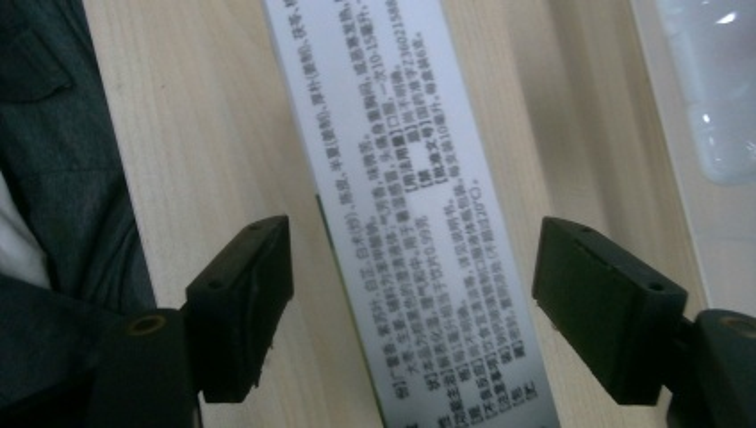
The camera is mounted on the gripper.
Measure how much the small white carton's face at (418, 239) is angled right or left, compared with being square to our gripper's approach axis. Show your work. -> Normal (right, down, forward): [0.09, 0.01, -1.00]
Fingers: [-0.01, -0.31, 0.95]
Result: Right by 5°.
